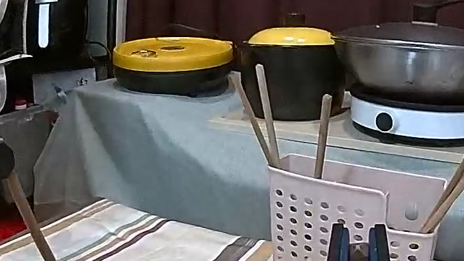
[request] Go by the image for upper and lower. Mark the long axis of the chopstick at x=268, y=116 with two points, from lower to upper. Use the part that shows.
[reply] x=277, y=169 and x=259, y=63
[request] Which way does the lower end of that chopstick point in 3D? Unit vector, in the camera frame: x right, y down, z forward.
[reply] x=0.18, y=0.98, z=0.01
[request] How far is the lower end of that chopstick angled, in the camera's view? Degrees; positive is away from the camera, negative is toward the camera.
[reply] 0
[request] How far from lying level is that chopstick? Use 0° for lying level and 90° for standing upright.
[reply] 74 degrees
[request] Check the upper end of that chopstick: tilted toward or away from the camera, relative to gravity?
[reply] away from the camera
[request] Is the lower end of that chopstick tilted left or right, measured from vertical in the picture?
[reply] right
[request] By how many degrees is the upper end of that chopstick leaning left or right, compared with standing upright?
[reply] left by 11 degrees
